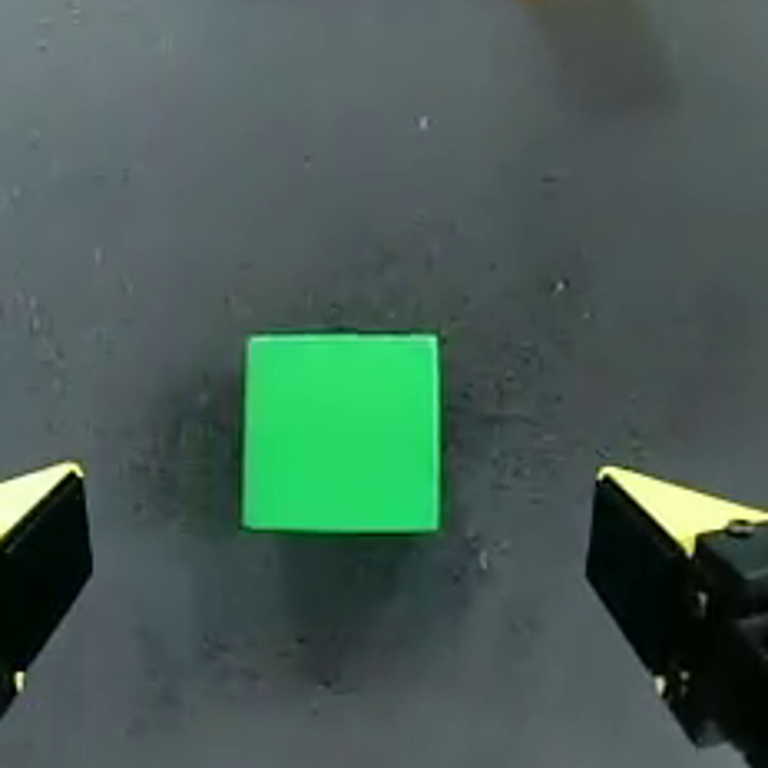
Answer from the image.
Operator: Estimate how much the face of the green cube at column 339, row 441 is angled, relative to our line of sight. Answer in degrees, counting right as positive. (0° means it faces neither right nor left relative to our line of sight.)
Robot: -3
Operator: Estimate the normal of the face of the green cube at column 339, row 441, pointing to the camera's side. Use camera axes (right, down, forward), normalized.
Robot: x=0.01, y=-0.08, z=-1.00
